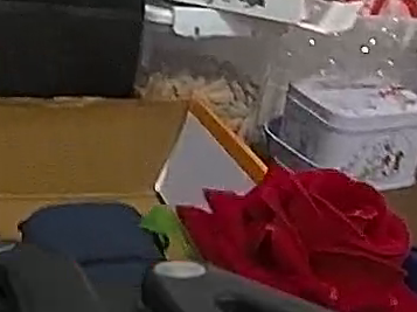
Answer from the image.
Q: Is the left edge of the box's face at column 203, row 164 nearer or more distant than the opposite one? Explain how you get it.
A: Normal (right, down, forward): (-0.85, -0.14, -0.50)
Result: more distant
